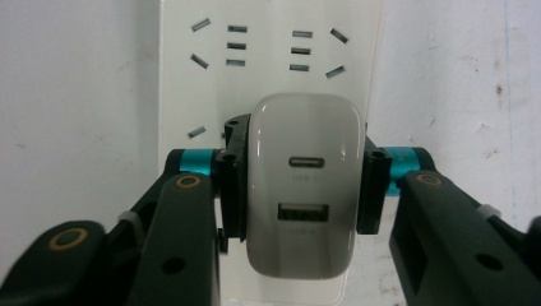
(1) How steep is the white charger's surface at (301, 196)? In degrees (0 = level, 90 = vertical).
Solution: 3 deg
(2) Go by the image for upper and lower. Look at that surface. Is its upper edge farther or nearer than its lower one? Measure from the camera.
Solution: Nearer
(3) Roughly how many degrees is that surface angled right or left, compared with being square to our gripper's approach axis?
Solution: Left by 2 deg
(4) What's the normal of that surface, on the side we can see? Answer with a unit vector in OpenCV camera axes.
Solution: x=-0.02, y=0.12, z=-0.99
